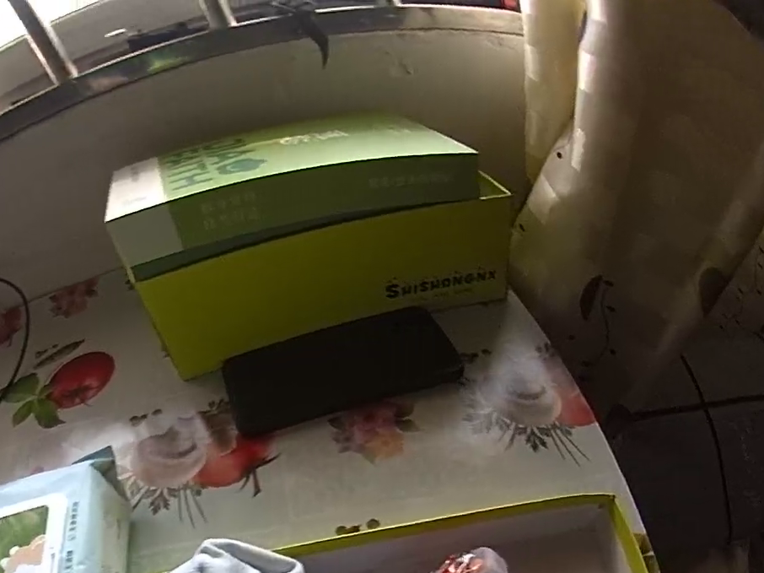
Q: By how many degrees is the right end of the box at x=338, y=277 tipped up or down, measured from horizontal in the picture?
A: 14 degrees up.
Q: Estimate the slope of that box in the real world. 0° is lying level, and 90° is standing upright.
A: 0 degrees.
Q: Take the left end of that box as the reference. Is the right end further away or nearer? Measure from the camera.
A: Further away.
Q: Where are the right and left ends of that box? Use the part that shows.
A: x=525, y=242 and x=155, y=335
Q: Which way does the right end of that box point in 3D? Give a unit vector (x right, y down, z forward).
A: (0.93, -0.26, 0.25)
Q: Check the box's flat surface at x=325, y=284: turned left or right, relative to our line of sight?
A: Right.
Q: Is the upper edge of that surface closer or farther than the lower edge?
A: Closer.
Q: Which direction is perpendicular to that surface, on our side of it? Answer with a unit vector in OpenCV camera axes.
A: (0.35, 0.54, -0.77)
